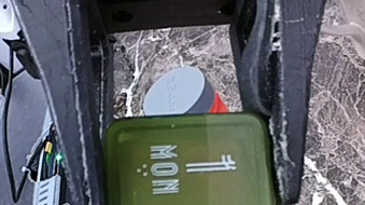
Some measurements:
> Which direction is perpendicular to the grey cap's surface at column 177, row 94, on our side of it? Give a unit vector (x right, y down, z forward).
[-0.49, -0.58, -0.65]
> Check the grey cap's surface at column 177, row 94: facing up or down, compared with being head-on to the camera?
Up.
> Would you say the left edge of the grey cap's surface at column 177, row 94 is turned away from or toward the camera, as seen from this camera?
Away from the camera.
